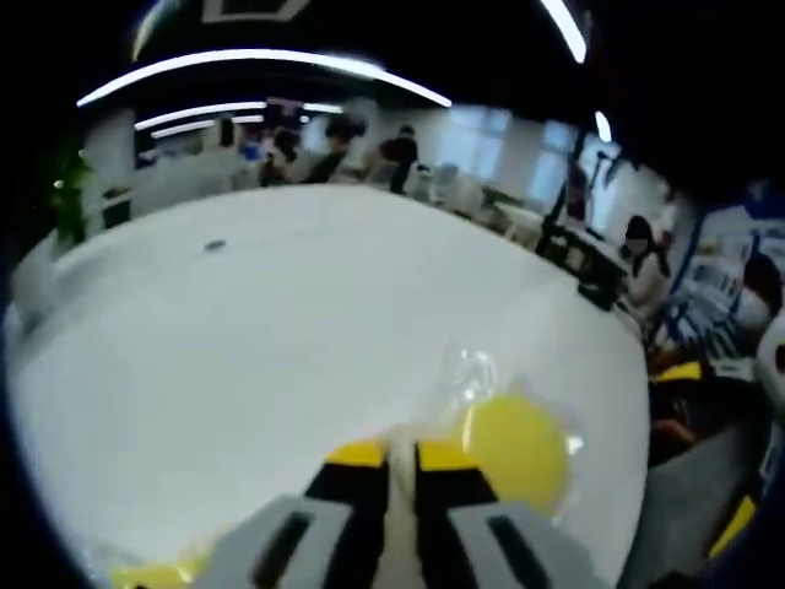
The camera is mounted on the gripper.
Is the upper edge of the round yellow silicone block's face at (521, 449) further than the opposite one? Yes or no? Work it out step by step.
Normal (right, down, forward): (0.13, -0.81, -0.57)
Result: yes
